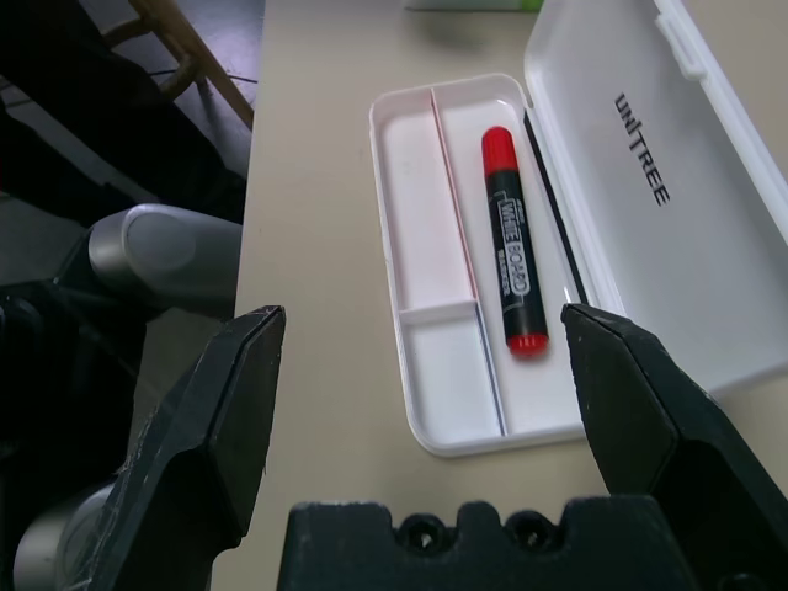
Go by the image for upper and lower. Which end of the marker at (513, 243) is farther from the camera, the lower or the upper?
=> the upper end
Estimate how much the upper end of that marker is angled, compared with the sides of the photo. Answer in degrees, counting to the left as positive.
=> 9
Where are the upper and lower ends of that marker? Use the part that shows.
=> (494, 127) and (530, 356)
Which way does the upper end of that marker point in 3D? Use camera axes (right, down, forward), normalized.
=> x=-0.03, y=-0.90, z=0.43
